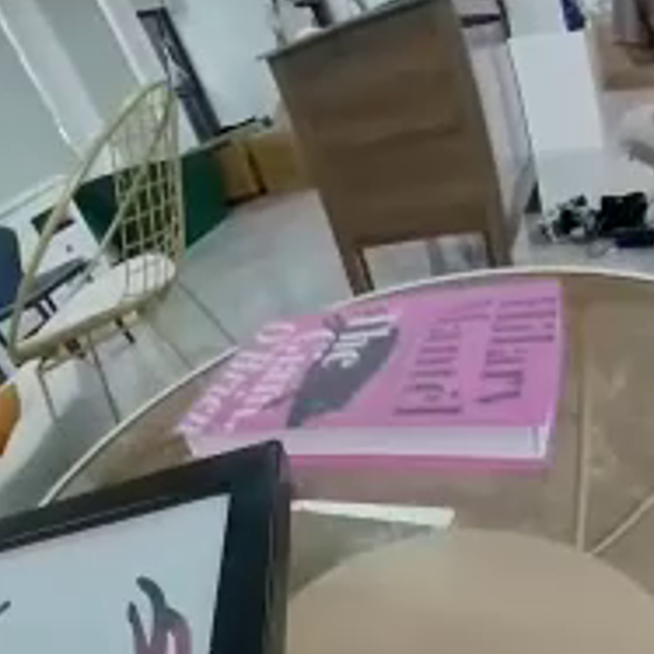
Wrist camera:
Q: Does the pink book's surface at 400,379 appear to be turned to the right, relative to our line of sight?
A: no
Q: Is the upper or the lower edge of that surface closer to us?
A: the lower edge
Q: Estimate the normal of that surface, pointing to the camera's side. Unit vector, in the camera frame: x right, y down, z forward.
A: x=-0.31, y=-0.87, z=-0.39
